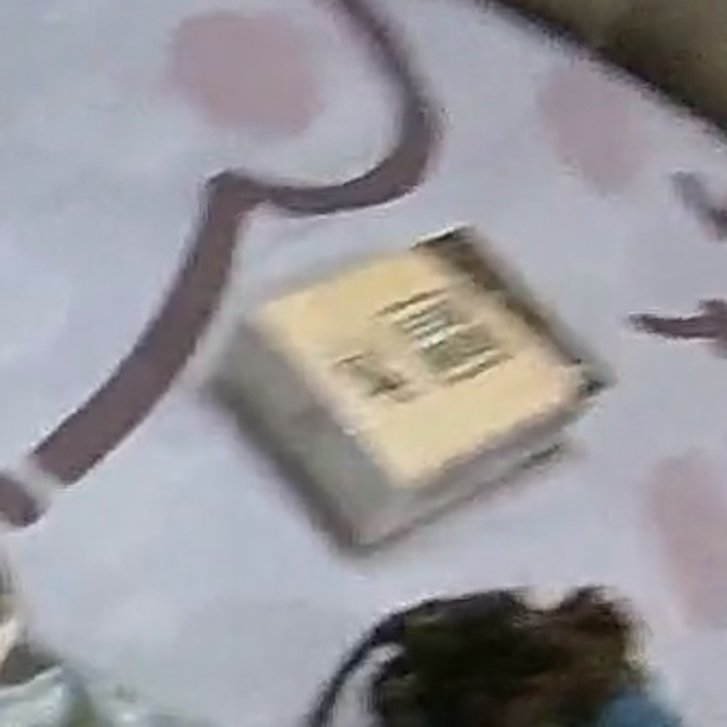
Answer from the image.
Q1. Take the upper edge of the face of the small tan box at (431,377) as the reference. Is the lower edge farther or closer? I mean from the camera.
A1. Closer.

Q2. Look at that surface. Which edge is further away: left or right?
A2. Right.

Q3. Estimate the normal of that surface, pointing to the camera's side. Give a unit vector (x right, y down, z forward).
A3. (0.40, -0.59, -0.70)

